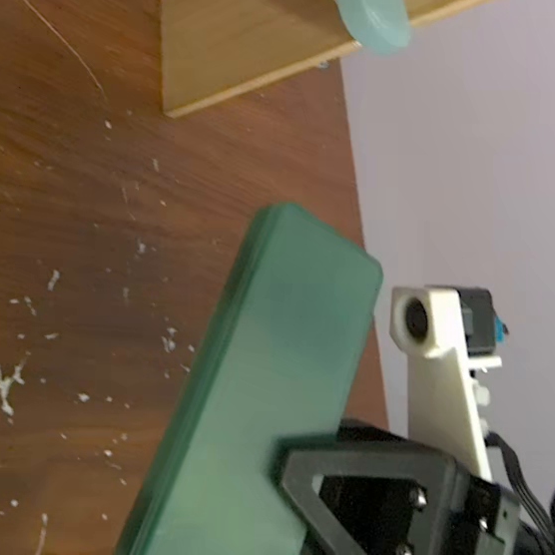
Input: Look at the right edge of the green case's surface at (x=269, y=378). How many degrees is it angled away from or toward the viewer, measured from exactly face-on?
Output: 36 deg away from the viewer
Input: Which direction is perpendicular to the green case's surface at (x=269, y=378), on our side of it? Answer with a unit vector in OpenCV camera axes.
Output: (0.60, -0.02, -0.80)
